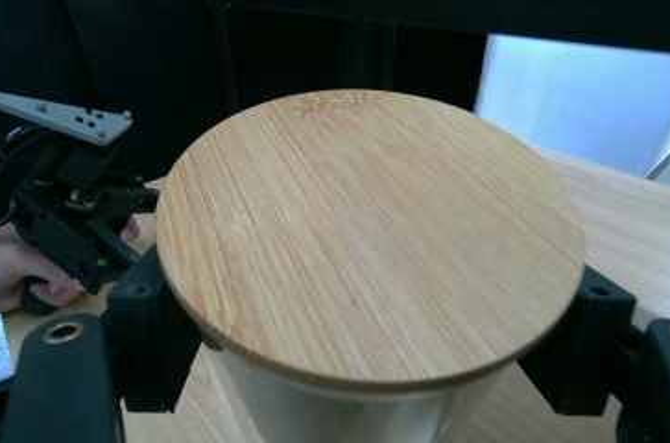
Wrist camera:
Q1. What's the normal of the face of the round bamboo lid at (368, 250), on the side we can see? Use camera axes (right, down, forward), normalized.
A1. (0.04, -0.72, -0.69)

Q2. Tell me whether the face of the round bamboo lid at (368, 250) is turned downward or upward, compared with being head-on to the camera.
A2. Upward

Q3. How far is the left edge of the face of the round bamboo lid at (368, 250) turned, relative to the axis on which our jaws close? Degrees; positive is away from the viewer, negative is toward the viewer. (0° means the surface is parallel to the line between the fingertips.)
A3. 1

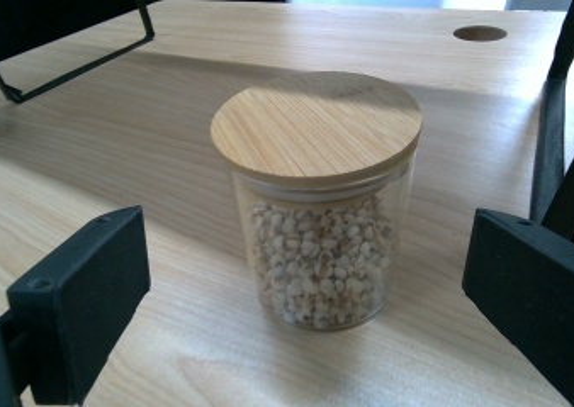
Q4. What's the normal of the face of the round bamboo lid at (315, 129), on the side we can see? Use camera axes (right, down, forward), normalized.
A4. (-0.08, -0.75, -0.66)

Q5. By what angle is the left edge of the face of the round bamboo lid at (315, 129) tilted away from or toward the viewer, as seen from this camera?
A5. 5 degrees away from the viewer

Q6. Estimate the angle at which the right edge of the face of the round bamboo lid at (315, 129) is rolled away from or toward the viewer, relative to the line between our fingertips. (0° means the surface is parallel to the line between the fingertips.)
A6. 7 degrees toward the viewer

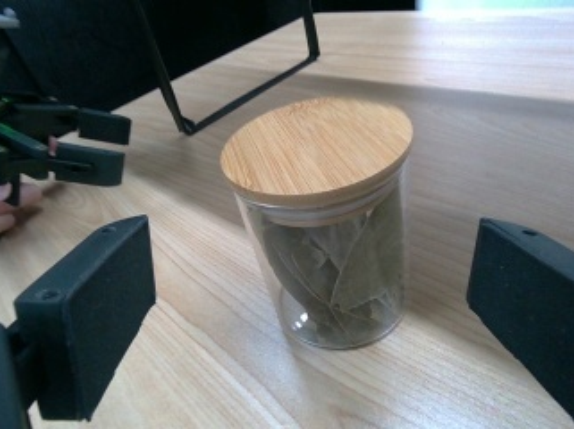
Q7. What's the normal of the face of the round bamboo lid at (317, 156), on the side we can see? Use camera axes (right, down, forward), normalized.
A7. (-0.20, -0.76, -0.61)

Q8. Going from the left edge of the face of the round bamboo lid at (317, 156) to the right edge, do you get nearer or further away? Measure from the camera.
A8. Nearer

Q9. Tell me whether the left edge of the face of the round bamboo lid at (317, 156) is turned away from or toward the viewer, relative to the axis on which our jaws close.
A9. Away from the viewer

